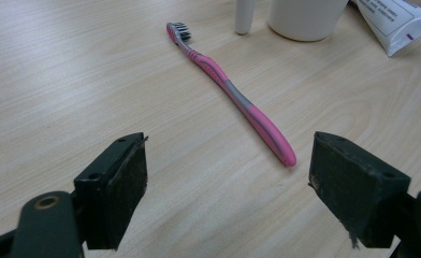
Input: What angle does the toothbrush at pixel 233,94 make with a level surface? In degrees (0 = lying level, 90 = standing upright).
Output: 1 deg
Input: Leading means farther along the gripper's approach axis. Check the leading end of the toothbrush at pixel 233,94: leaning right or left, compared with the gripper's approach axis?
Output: left
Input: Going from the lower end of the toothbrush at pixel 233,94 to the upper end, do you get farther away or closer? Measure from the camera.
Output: farther away
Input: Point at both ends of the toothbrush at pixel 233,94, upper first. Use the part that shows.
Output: 166,25 and 298,162
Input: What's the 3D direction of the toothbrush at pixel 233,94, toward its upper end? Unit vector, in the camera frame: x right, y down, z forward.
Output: (-0.52, -0.67, 0.53)
